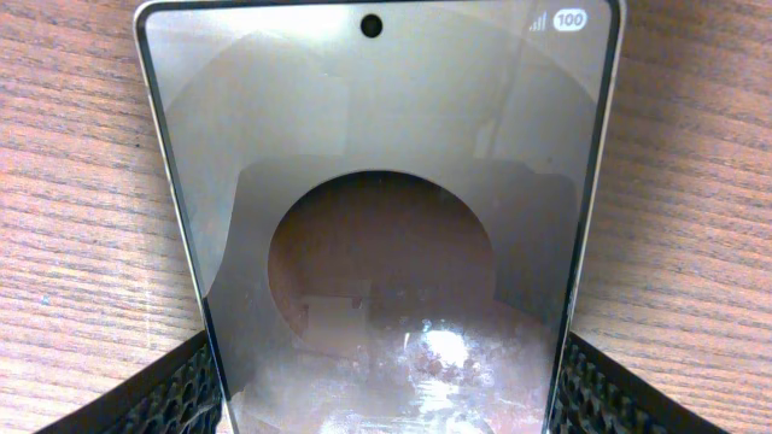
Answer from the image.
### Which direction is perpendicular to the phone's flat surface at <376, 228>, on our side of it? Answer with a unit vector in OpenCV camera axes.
x=-0.02, y=0.33, z=-0.95

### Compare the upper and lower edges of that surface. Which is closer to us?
The upper edge.

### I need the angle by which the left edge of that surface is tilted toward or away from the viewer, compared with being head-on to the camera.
Away from the viewer by 3°.

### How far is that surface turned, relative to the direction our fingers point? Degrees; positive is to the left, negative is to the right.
1

